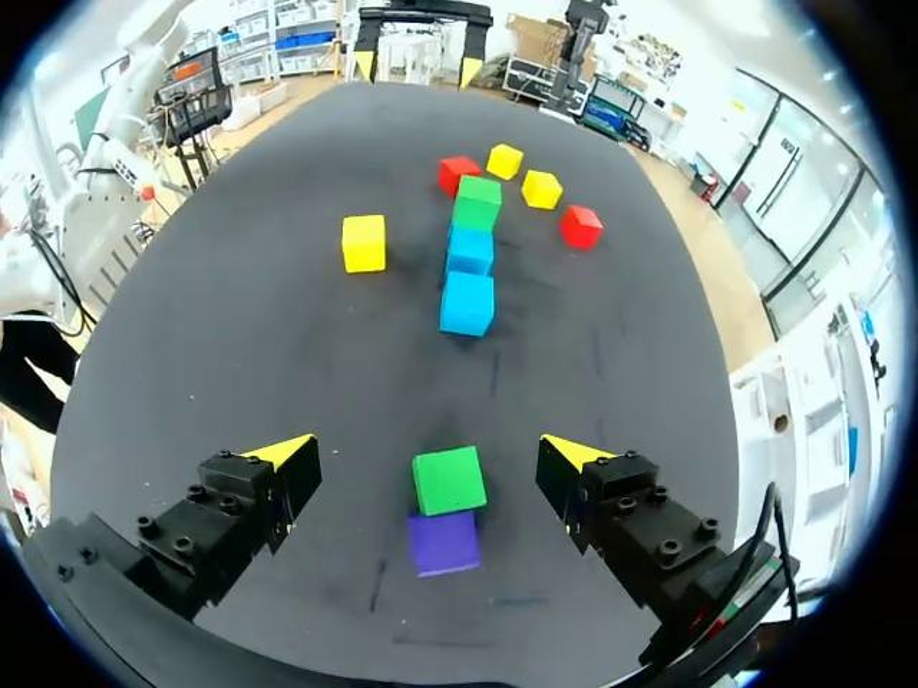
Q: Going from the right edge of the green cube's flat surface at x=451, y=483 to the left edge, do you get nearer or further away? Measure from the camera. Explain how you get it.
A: Normal (right, down, forward): (0.19, -0.46, -0.87)
Result: Nearer
